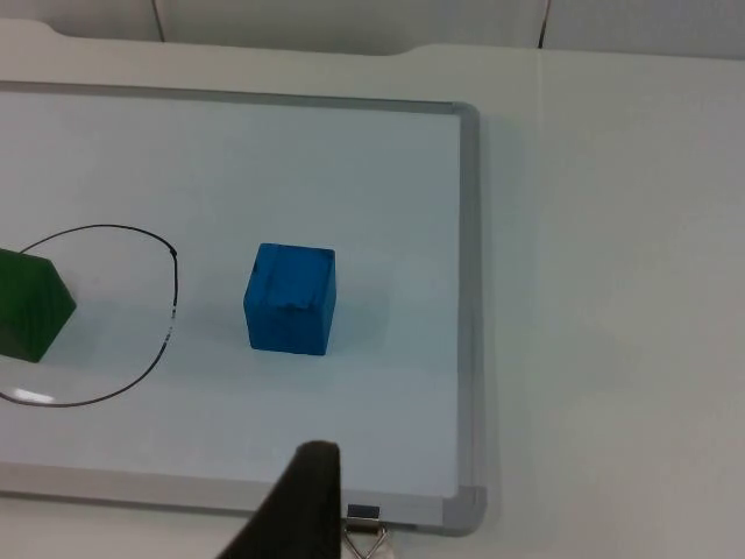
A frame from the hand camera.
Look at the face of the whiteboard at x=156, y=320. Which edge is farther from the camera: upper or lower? the upper edge
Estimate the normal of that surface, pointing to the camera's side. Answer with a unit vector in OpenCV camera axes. (0.00, -0.67, -0.74)
